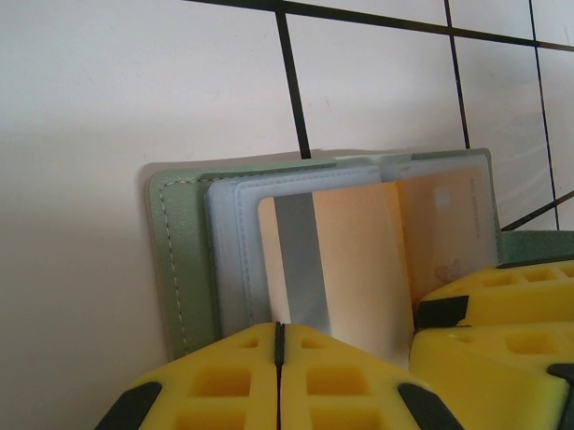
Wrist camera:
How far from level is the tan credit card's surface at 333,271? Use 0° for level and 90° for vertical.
2 deg

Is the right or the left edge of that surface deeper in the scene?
right

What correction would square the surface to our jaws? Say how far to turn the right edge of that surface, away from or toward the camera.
turn it 33 deg toward the camera

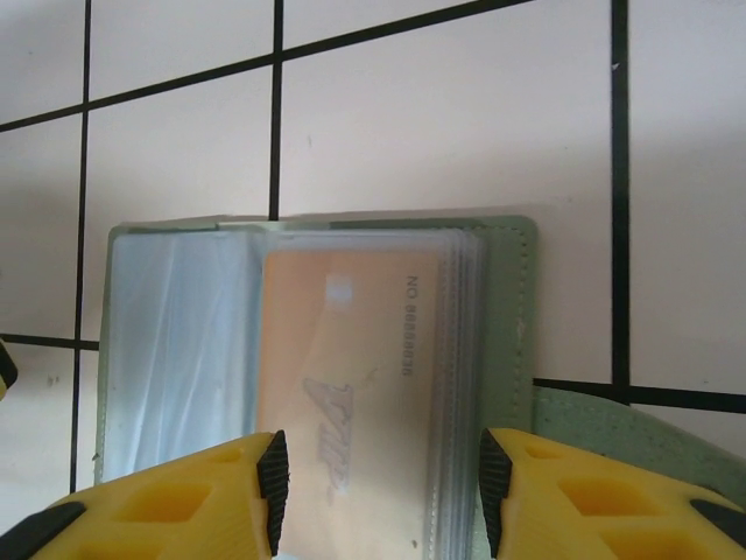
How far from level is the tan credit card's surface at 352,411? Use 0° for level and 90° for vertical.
2 deg

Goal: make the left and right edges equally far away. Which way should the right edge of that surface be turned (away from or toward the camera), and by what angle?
turn it 28 deg away from the camera

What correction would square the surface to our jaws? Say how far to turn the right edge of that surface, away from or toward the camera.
turn it 24 deg away from the camera

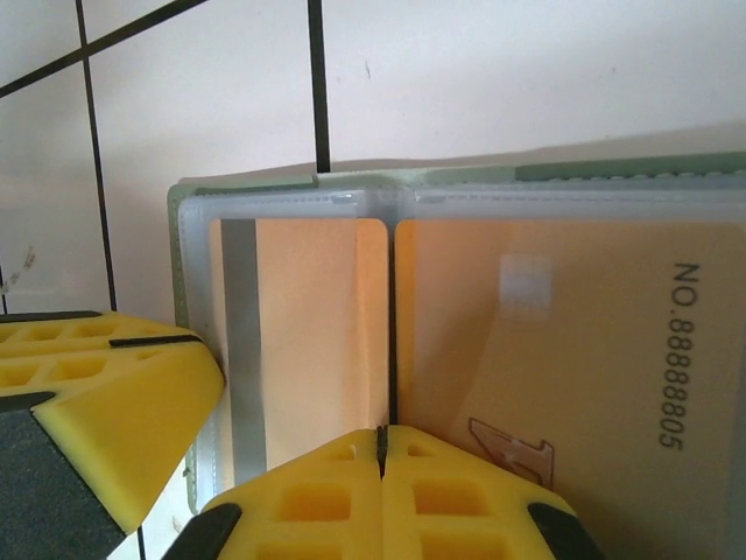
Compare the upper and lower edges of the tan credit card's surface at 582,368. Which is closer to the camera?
upper

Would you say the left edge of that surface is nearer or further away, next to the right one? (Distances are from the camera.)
further away

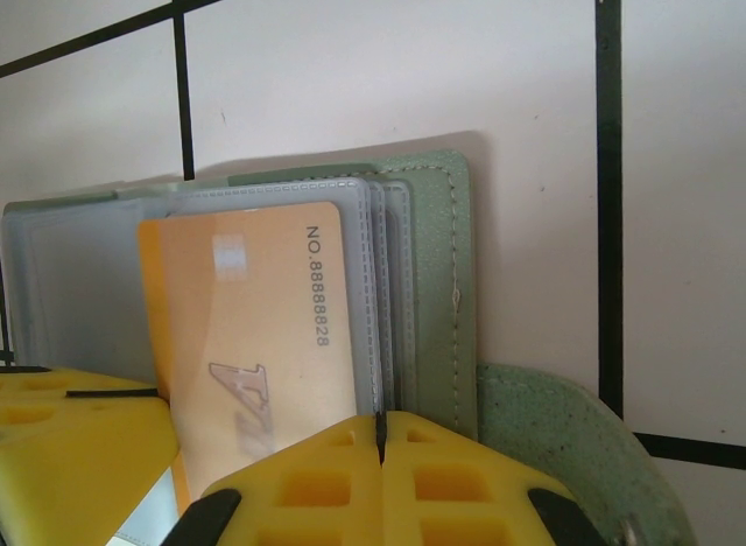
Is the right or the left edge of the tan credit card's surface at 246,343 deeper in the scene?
left

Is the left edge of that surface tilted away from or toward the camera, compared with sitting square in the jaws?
away

